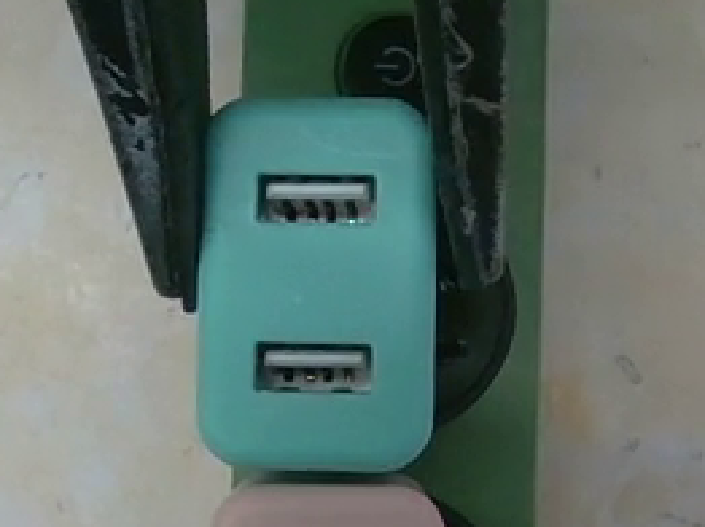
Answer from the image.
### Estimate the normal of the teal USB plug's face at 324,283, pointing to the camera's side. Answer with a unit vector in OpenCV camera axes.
[-0.02, -0.12, -0.99]

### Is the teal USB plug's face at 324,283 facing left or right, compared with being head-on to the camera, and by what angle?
Left by 2°

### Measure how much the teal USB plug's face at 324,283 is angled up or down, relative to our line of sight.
Up by 6°

